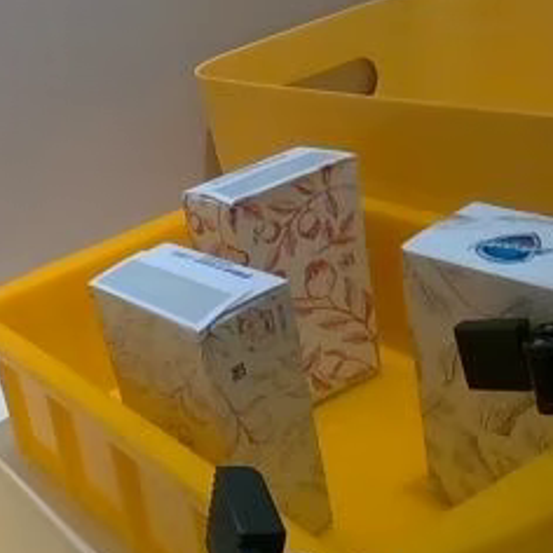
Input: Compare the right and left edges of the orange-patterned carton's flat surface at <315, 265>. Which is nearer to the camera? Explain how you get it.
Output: Normal (right, down, forward): x=0.61, y=0.21, z=-0.76
Result: Left
